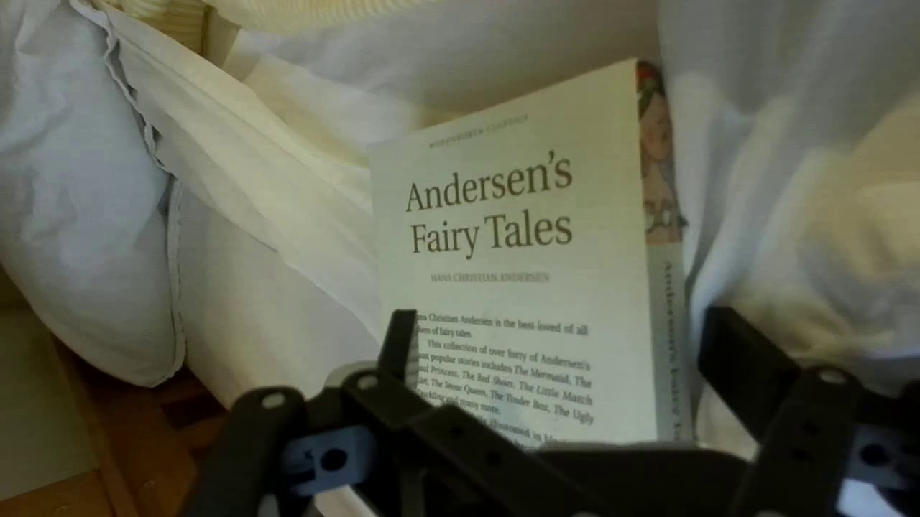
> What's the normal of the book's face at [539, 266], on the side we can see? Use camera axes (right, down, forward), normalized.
(-0.71, 0.15, -0.69)
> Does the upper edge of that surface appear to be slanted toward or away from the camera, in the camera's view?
toward
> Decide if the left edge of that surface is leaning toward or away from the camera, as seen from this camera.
away
